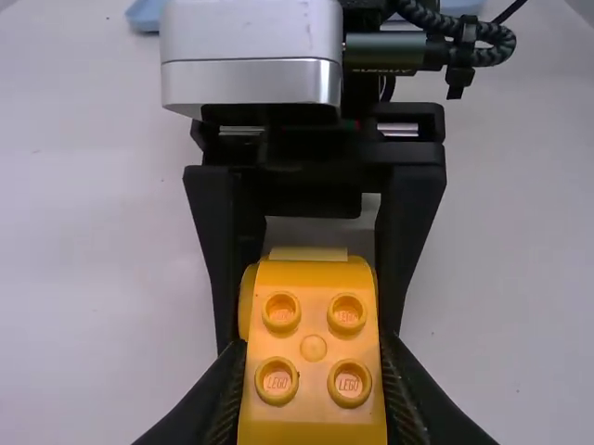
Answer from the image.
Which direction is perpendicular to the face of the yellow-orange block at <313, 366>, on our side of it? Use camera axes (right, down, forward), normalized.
(-0.06, -0.57, -0.82)
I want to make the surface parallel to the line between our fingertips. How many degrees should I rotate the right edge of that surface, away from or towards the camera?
Turn it 2° away from the camera.
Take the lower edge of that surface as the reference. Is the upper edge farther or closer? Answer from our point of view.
Farther.
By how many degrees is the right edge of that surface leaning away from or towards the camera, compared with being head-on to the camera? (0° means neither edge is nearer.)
2° towards.
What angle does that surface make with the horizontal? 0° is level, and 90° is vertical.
5°.
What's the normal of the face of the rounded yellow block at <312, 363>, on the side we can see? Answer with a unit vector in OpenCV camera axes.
(-0.06, -0.58, -0.82)
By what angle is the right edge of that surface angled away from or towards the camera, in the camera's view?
1° towards.
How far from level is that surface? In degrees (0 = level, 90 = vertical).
5°.
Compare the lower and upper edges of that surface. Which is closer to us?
Lower.
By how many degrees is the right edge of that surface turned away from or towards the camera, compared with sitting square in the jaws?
2° towards.
